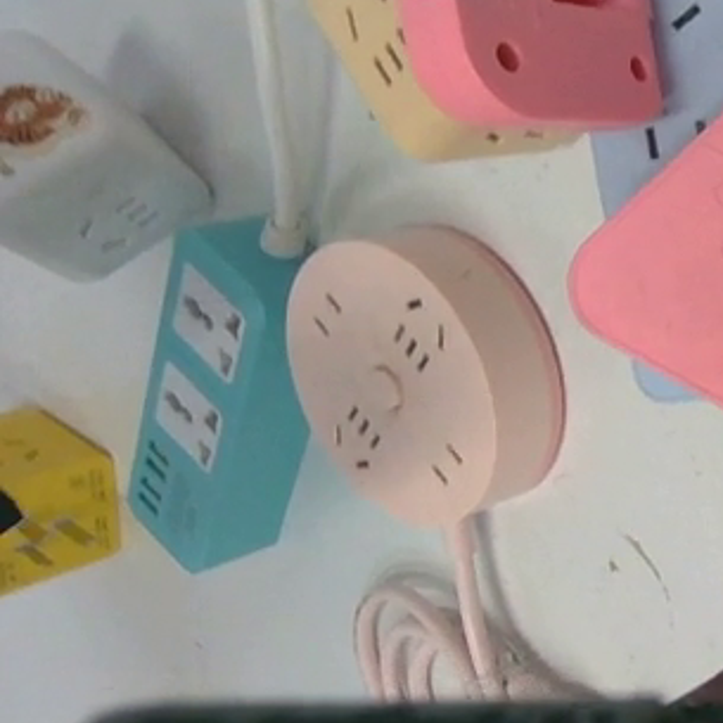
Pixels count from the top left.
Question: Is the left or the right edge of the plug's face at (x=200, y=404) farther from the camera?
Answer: Left.

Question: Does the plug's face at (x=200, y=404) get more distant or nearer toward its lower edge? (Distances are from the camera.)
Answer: More distant.

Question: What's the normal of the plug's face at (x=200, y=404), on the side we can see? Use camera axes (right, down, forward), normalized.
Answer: [-0.80, 0.24, -0.55]

